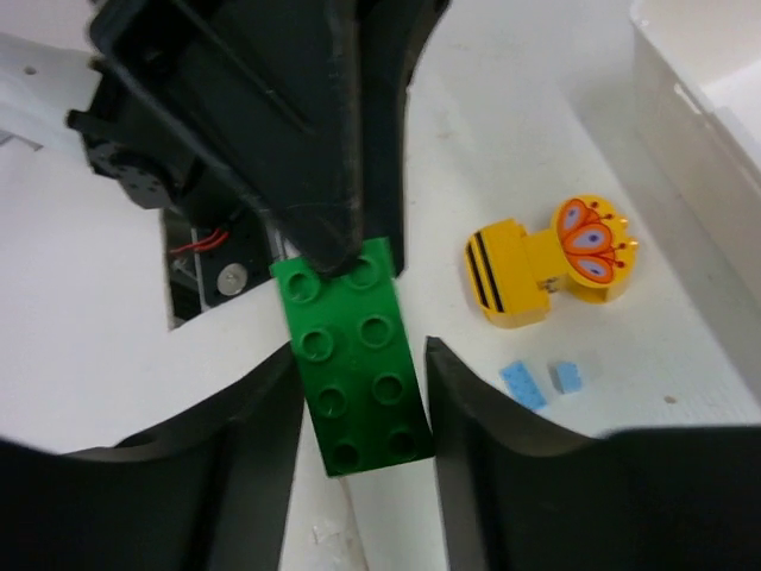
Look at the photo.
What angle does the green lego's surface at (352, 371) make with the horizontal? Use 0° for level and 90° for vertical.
30°
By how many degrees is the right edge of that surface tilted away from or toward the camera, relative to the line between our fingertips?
Toward the camera by 2°
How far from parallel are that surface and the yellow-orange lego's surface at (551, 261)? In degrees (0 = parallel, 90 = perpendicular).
30°
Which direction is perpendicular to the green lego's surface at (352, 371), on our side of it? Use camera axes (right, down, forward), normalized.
(-0.05, 0.05, -1.00)
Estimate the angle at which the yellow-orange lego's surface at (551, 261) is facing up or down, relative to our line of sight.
Up by 23°
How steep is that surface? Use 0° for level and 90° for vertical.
0°
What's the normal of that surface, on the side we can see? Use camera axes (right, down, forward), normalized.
(-0.37, -0.34, -0.86)
